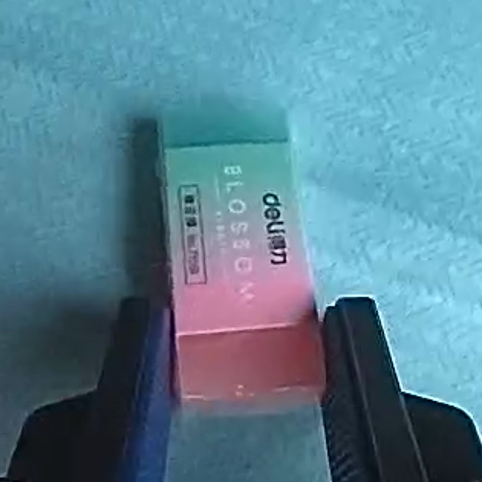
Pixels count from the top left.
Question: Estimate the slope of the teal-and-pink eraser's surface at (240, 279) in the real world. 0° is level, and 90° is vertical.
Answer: 6°

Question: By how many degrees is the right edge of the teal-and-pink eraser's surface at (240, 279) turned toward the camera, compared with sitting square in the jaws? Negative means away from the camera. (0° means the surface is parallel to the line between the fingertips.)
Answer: 1

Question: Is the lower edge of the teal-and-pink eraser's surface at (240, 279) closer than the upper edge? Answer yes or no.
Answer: Yes

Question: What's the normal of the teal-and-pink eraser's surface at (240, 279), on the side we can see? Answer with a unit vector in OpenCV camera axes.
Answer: [-0.01, -0.52, -0.85]

